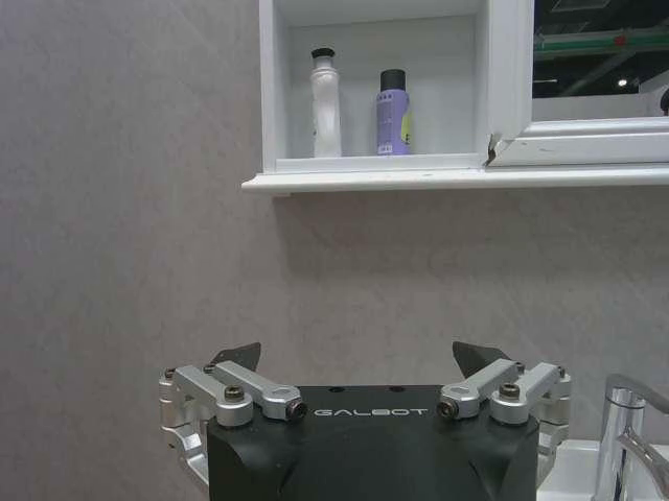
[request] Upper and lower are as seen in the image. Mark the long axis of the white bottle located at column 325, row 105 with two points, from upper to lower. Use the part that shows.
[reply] column 324, row 48 and column 327, row 157
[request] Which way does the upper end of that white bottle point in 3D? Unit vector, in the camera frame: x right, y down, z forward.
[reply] [-0.03, -1.00, -0.07]
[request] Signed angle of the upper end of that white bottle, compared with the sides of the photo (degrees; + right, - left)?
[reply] -2
